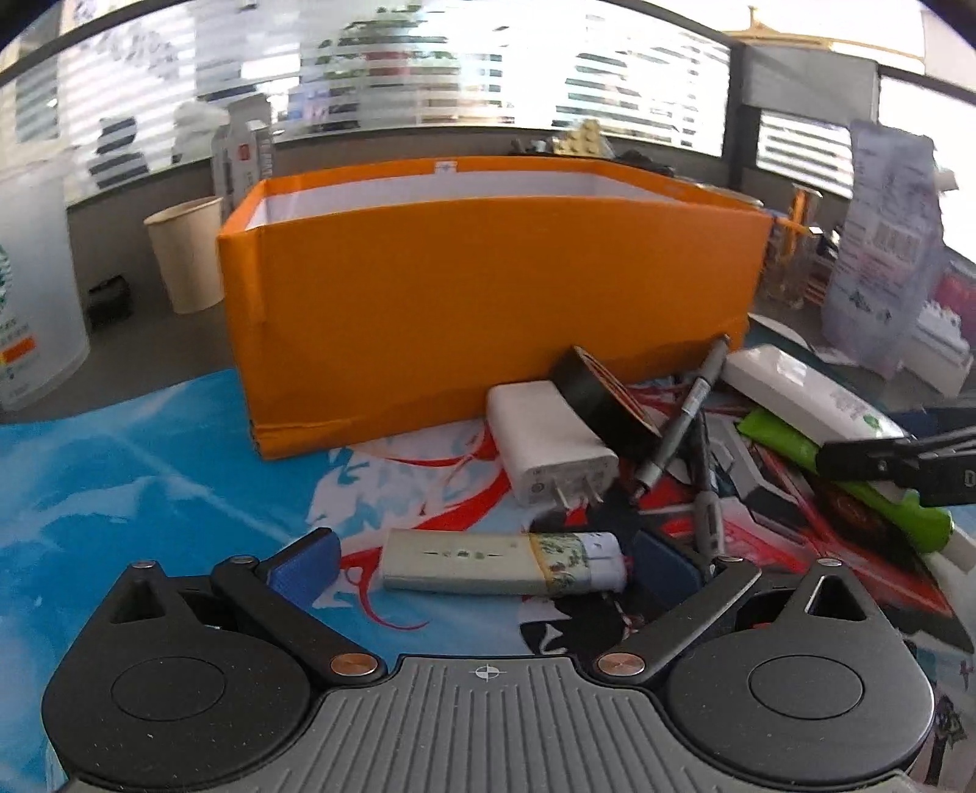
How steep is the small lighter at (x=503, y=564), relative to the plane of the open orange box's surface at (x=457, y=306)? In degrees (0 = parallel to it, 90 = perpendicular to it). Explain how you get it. Ends: right (x=626, y=560); left (x=379, y=562)
Axis, left to right (right, down, forward): x=1.00, y=0.00, z=0.00
Other normal: x=0.35, y=0.52, z=-0.78
Result: 20 deg.
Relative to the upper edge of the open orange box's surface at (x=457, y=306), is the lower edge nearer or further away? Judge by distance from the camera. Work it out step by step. Normal (right, down, forward): x=0.35, y=0.52, z=-0.78
Result: Further away.
